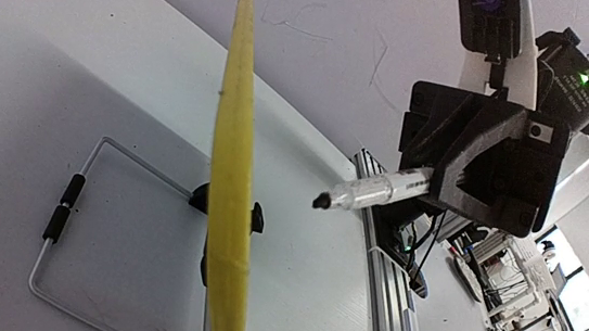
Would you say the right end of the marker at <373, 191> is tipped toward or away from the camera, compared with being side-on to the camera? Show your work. Ends: right <435, 179>; left <312, 203>
Axis, left to right (right, down, forward): x=0.74, y=-0.07, z=0.67
Result: Away
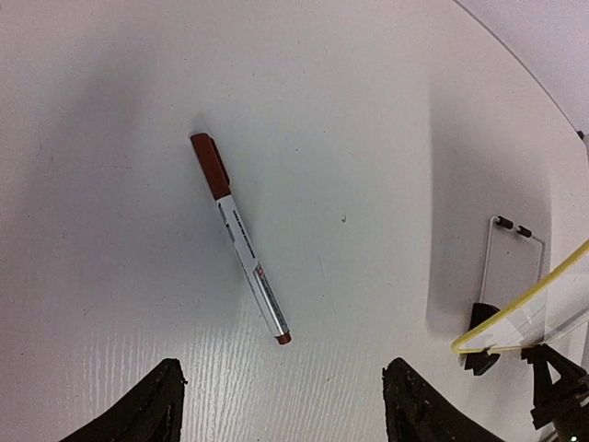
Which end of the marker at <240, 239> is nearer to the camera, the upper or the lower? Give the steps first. Ends: upper <200, 132>; lower <284, 344>
Axis, lower to upper (right, down, forward): x=-0.35, y=-0.93, z=-0.13
Result: Upper
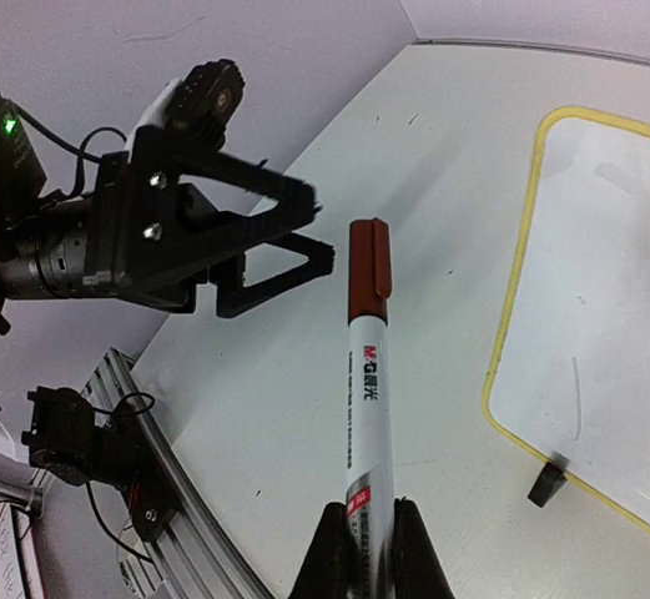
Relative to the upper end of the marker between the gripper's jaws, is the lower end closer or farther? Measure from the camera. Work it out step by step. Ends: lower <372, 598>; upper <367, 219>
Axis, upper to lower (right, down, forward): x=-0.05, y=0.81, z=-0.59
Result: Closer
